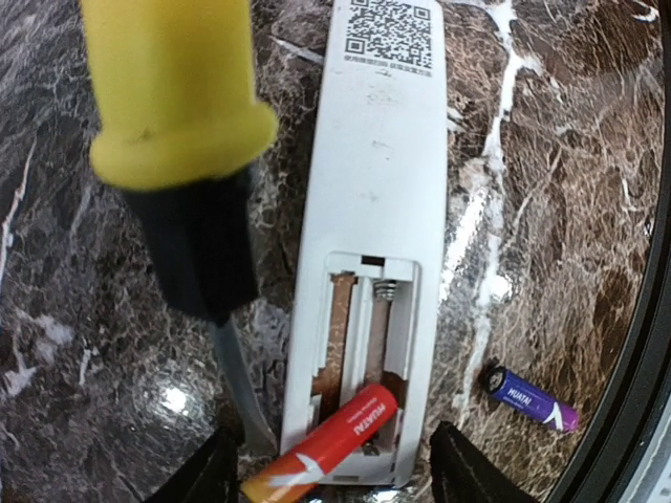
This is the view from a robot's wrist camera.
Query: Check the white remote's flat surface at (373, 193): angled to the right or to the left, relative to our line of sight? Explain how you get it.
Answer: Normal (right, down, forward): (0.10, -0.08, -0.99)
Result: to the right
